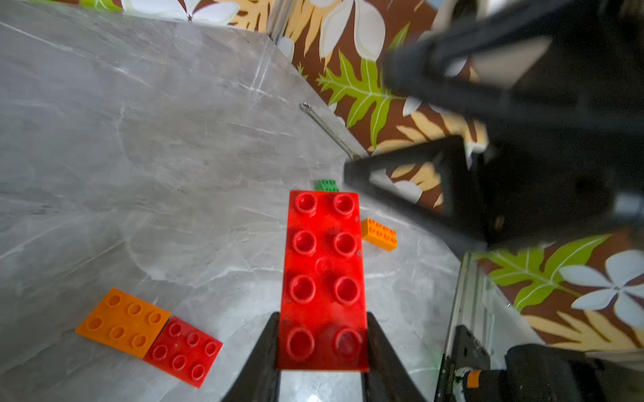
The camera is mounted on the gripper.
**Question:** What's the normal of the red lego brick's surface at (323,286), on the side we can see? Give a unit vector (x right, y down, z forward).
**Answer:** (0.11, -0.43, -0.90)

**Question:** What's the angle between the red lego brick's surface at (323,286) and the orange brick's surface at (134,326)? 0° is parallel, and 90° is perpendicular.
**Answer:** 27 degrees.

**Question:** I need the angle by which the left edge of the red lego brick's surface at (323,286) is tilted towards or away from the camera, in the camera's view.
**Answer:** 7 degrees towards the camera.

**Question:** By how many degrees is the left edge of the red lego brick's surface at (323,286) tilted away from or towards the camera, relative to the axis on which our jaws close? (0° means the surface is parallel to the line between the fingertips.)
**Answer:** 6 degrees towards the camera.

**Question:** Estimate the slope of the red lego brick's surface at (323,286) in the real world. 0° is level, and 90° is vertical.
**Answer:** 27 degrees.

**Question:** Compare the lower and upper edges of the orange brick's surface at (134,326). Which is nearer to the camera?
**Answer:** The lower edge.

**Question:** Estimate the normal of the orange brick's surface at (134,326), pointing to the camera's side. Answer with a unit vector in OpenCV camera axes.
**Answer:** (0.51, -0.53, -0.67)

